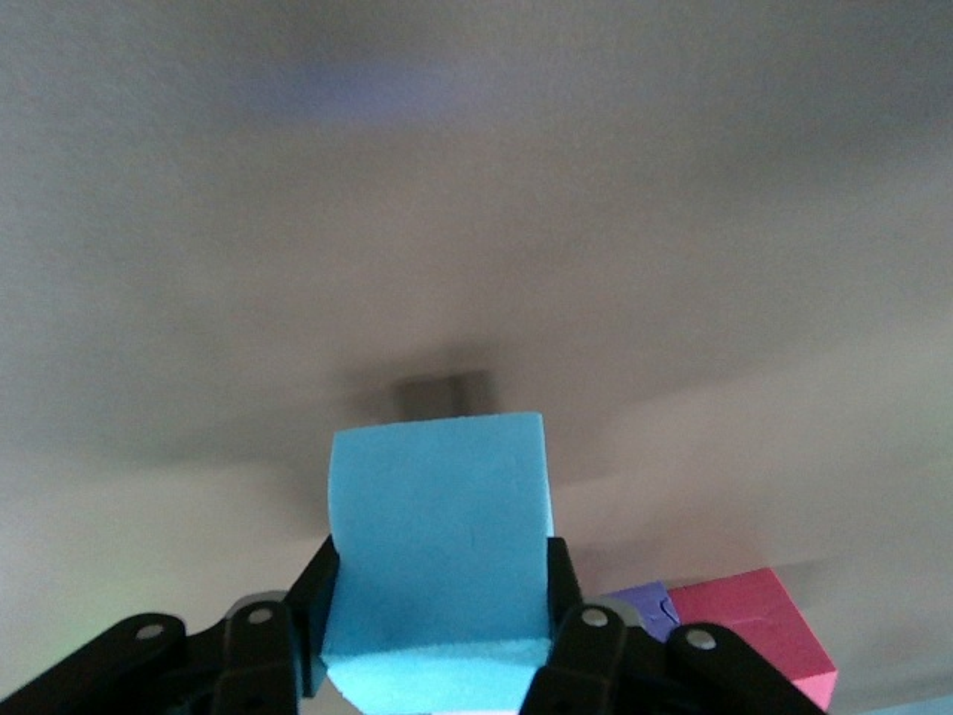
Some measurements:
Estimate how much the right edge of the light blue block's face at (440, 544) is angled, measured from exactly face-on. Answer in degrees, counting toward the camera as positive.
11
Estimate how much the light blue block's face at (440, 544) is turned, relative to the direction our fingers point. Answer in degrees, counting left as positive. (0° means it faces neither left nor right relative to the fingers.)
7
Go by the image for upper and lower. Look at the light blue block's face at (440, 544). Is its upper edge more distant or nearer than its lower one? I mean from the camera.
More distant.
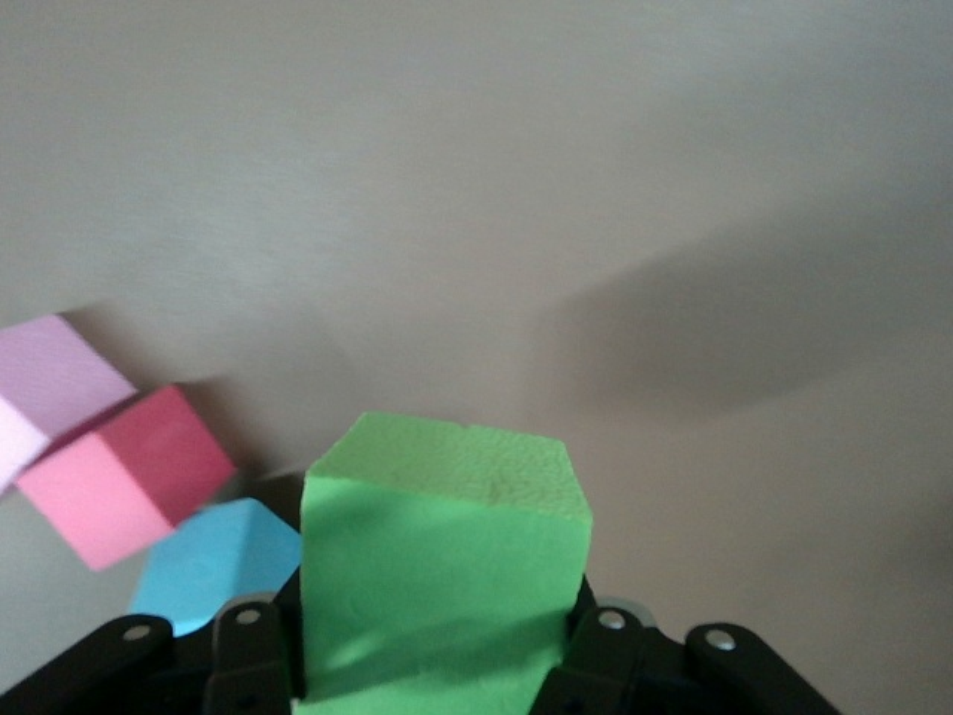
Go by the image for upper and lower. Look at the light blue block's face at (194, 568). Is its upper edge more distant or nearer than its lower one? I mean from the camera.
More distant.
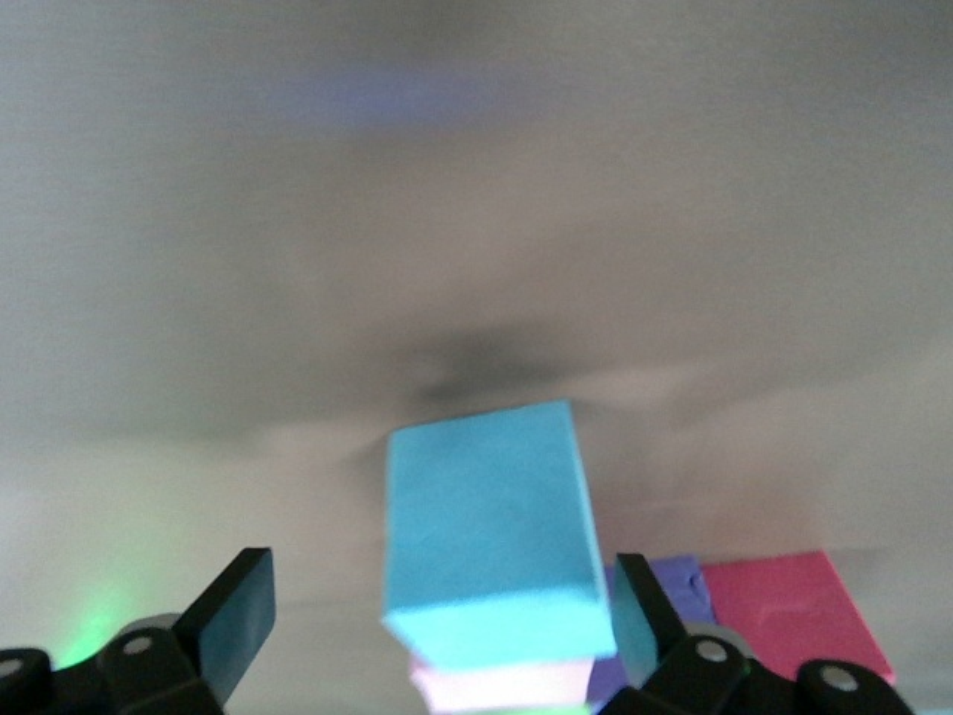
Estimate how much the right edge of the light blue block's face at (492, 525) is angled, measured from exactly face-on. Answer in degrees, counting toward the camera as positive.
10
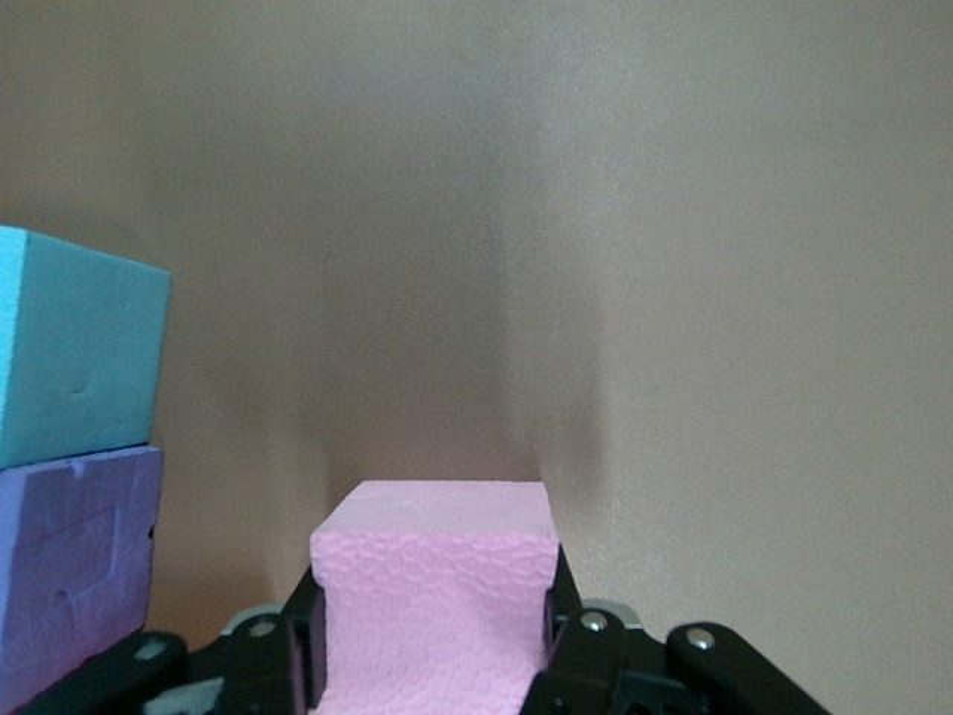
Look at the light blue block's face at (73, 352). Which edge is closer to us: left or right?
The left edge.
